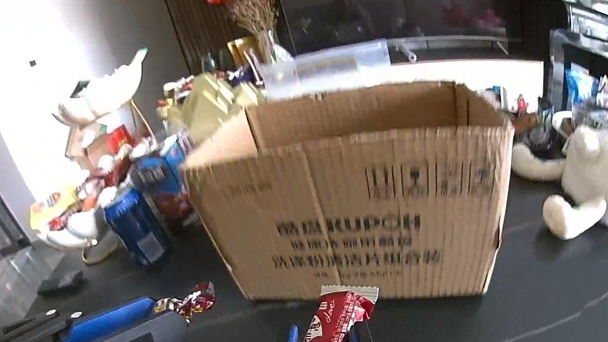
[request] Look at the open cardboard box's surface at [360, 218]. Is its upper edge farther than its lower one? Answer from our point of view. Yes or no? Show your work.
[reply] Normal (right, down, forward): [-0.21, 0.50, -0.84]
Result: no
